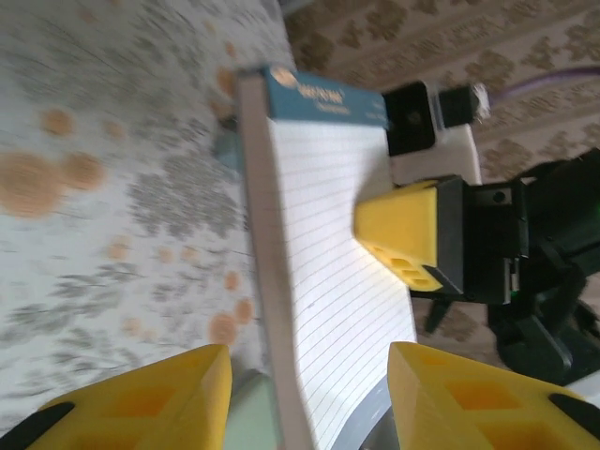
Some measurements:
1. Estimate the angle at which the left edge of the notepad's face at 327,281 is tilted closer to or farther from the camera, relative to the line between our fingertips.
52° closer to the camera
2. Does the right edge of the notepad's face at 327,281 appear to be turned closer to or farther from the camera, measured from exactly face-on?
farther from the camera
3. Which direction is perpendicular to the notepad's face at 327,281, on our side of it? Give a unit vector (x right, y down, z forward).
(0.78, -0.03, -0.63)
